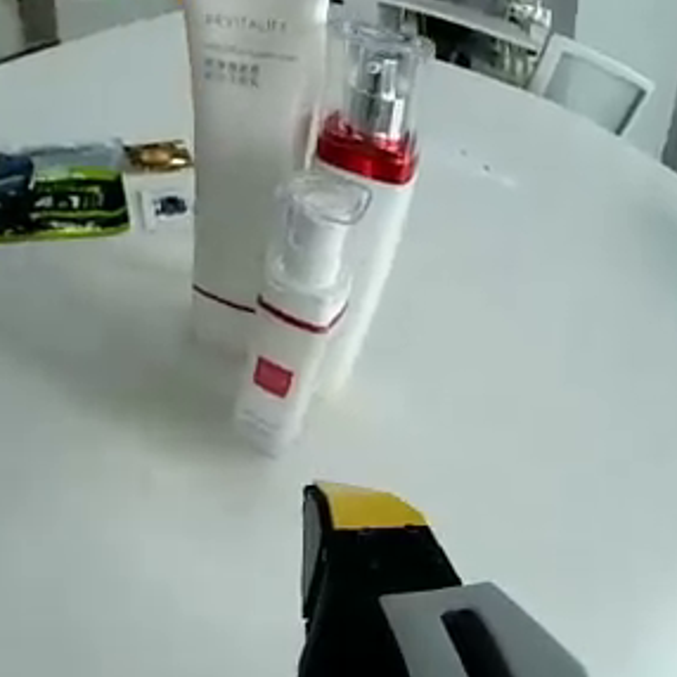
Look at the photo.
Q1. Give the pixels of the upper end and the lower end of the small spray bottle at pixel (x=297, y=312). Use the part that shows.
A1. (x=325, y=171) and (x=257, y=449)

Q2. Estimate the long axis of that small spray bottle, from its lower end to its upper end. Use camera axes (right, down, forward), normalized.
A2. x=0.25, y=-0.75, z=-0.61

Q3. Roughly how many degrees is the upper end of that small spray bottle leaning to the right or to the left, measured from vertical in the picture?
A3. 14 degrees to the right

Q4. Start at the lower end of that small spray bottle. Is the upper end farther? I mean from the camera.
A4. no

